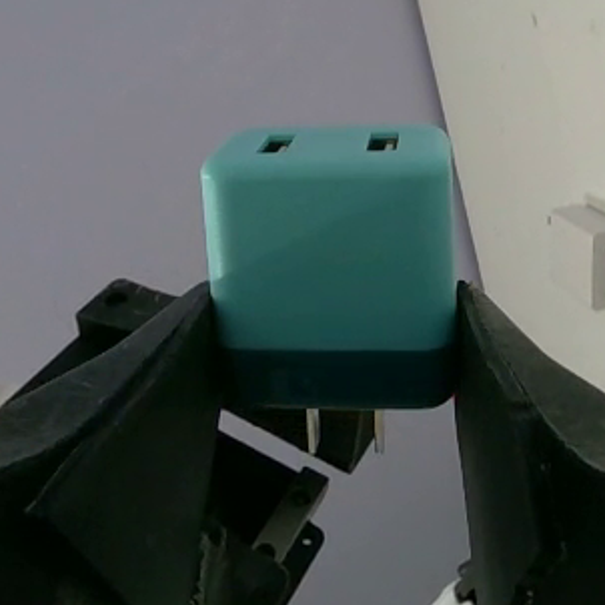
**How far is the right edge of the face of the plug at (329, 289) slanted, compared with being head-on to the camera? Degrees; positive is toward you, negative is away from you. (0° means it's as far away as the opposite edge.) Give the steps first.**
Normal (right, down, forward): x=-0.14, y=0.39, z=-0.91
Result: 7

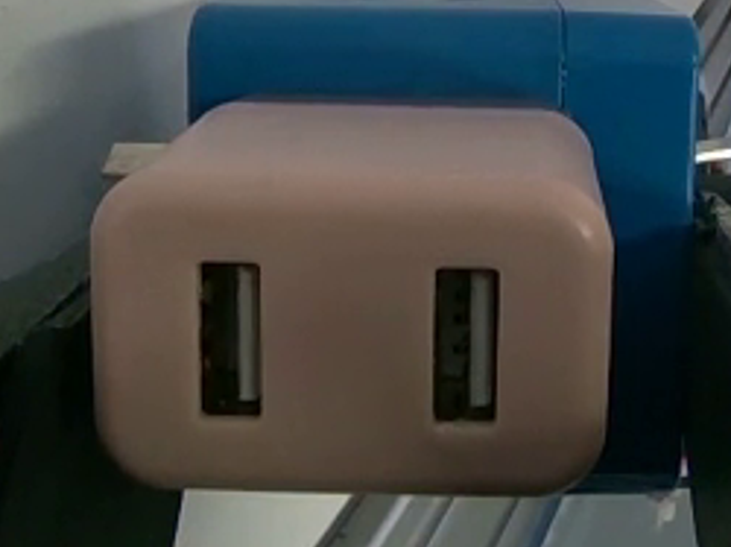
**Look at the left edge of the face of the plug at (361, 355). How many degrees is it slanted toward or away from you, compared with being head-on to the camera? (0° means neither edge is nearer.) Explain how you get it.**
Normal (right, down, forward): x=-0.04, y=0.22, z=-0.97
Result: 3° away from me

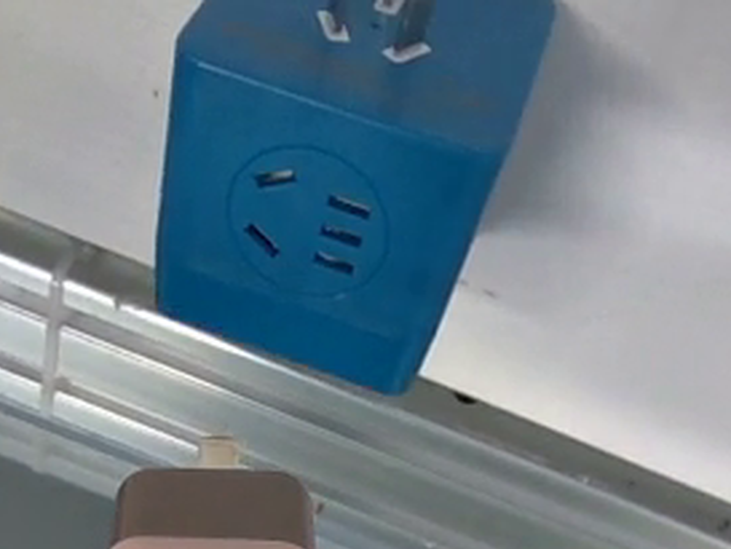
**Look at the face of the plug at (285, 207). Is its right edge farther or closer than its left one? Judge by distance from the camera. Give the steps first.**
Normal (right, down, forward): x=-0.23, y=0.57, z=-0.79
Result: closer

